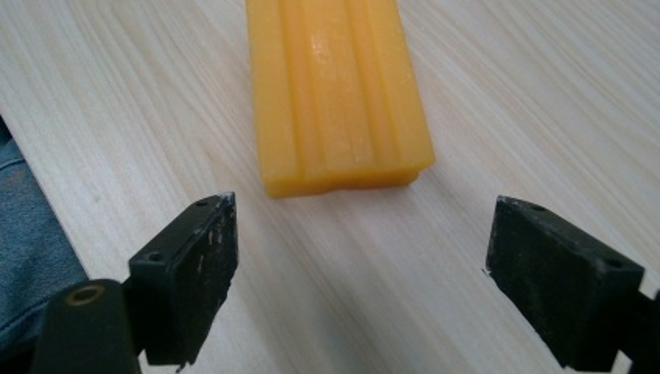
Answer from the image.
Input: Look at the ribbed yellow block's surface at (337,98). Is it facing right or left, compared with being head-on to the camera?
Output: Right
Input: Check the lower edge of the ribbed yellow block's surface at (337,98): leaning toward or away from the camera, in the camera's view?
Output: Toward
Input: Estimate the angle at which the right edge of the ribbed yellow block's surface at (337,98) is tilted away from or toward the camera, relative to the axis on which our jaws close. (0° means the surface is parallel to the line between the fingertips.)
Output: Away by 6 degrees
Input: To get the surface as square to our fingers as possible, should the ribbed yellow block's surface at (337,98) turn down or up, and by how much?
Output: Turn it down by 34 degrees
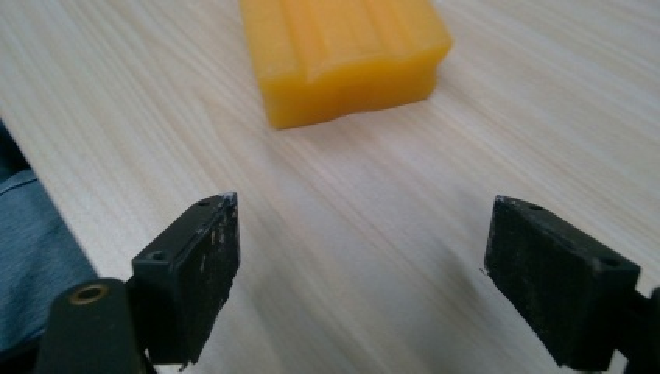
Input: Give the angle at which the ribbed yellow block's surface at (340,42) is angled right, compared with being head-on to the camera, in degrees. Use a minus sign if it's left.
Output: 4
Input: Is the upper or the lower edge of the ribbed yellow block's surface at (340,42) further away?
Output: Upper
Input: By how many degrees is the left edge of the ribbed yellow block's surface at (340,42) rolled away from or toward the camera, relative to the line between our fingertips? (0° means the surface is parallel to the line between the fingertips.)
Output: Toward by 1 degree
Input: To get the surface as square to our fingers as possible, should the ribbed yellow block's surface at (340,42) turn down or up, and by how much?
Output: Turn it down by 41 degrees
